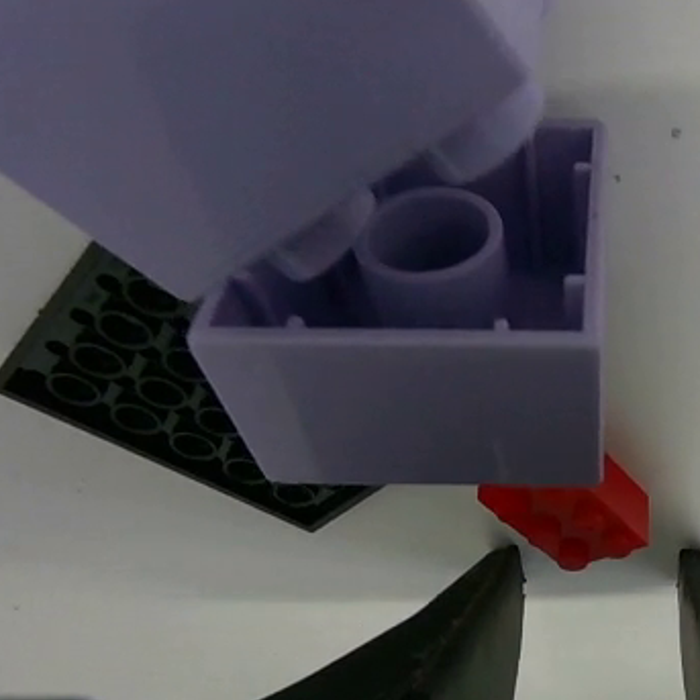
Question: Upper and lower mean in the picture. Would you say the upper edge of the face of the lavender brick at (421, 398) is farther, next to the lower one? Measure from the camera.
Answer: No.

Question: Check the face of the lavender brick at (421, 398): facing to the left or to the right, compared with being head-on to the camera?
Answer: Left.

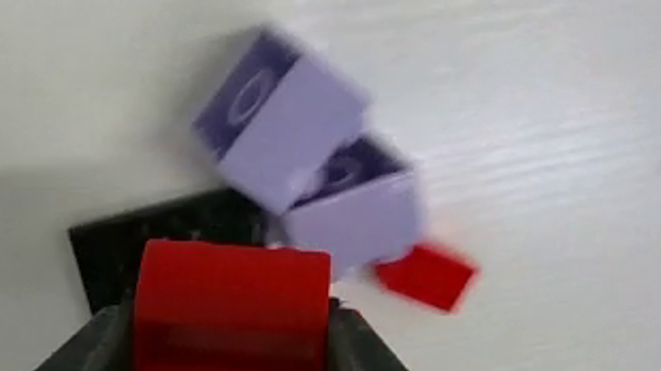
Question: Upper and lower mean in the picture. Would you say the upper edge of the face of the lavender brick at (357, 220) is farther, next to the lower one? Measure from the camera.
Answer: No.

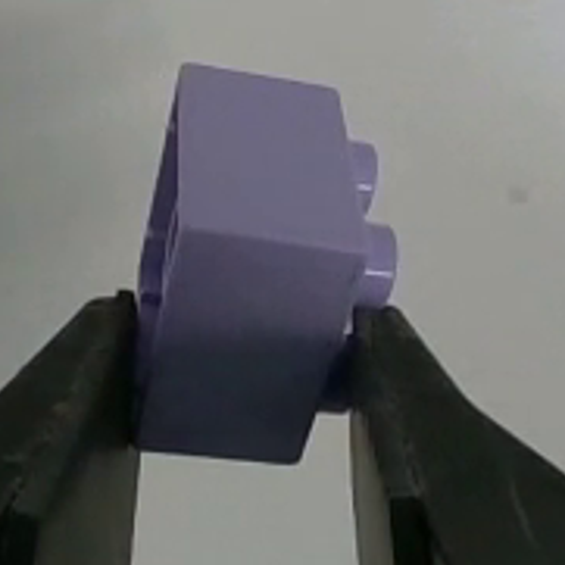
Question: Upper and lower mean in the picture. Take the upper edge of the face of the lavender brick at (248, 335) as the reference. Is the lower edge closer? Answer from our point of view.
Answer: No.

